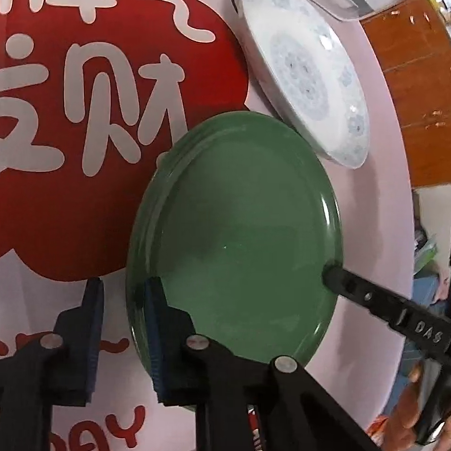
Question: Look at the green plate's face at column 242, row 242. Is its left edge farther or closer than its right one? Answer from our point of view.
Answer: Closer

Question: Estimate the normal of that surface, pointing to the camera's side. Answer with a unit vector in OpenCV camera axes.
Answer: [0.62, 0.00, -0.79]

